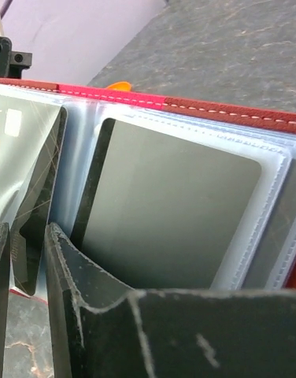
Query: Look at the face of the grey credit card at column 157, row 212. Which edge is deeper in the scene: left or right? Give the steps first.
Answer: Normal (right, down, forward): x=-0.40, y=0.10, z=-0.91
Result: The left edge
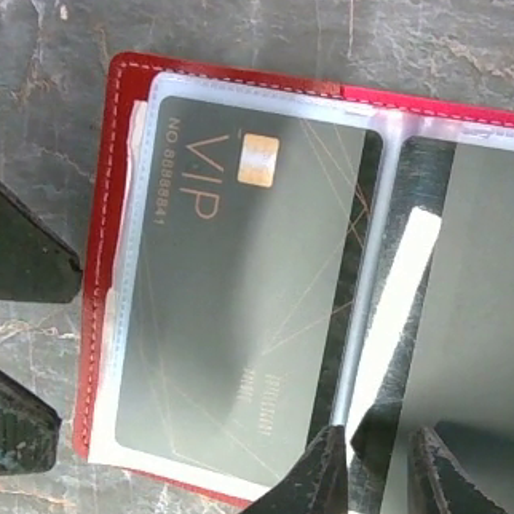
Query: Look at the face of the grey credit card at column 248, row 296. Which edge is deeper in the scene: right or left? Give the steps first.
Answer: Normal (right, down, forward): x=-0.39, y=-0.02, z=-0.92
Result: The left edge
